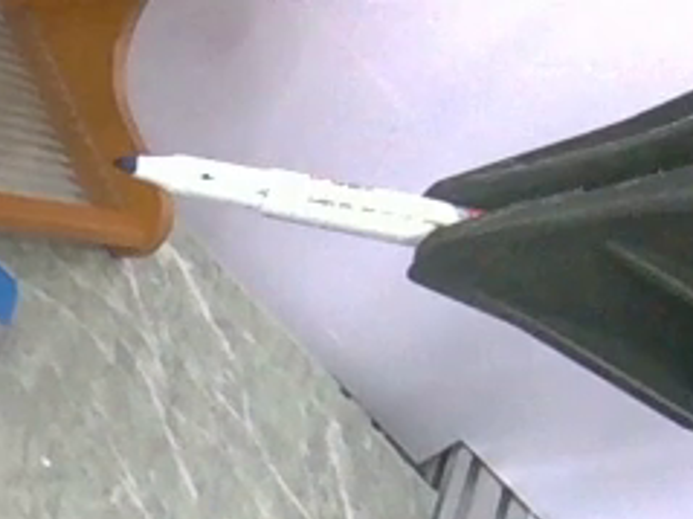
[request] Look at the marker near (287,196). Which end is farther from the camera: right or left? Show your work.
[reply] Ends: right (469,233); left (117,162)
Axis, left to right (right, down, forward): (0.94, 0.25, 0.25)
Result: the right end
